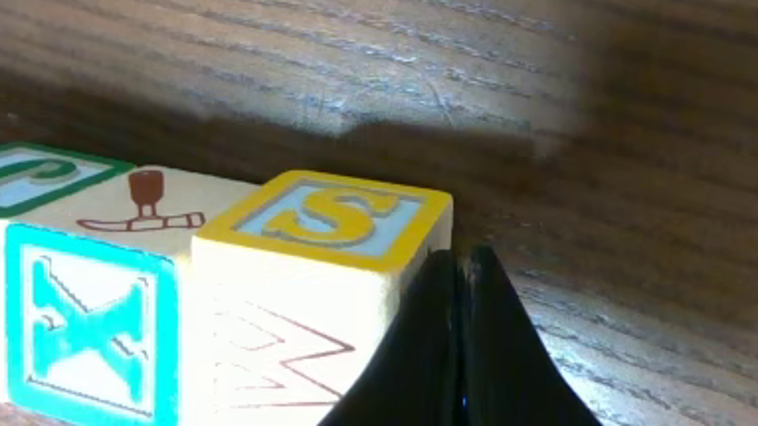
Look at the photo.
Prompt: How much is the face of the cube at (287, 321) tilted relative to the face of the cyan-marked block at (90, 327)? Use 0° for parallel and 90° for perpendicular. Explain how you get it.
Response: Normal (right, down, forward): (-0.31, 0.32, -0.89)
Other normal: (-0.35, 0.31, -0.89)
Result: 2°

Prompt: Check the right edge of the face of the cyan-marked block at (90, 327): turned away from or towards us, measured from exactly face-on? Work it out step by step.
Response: Normal (right, down, forward): (-0.35, 0.31, -0.89)
Result: towards us

